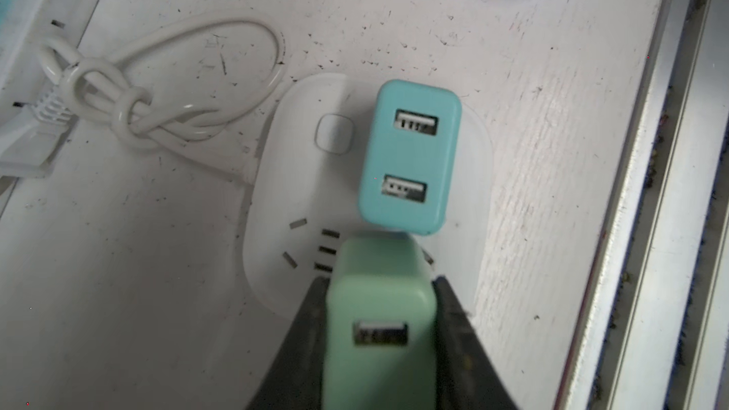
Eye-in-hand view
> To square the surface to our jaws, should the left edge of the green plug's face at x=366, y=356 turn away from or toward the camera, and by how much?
0°.
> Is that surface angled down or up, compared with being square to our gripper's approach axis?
Up.
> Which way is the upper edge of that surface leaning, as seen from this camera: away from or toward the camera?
Toward the camera.
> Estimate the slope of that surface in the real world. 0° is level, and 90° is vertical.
7°.
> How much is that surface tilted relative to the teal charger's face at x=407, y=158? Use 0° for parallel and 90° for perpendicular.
6°.
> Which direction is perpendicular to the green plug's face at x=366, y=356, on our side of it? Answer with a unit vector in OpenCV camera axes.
x=-0.03, y=0.20, z=-0.98
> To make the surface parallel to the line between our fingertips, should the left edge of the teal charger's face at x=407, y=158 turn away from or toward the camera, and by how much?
Turn it 4° toward the camera.
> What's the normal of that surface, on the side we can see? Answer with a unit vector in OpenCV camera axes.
x=-0.10, y=0.14, z=-0.99
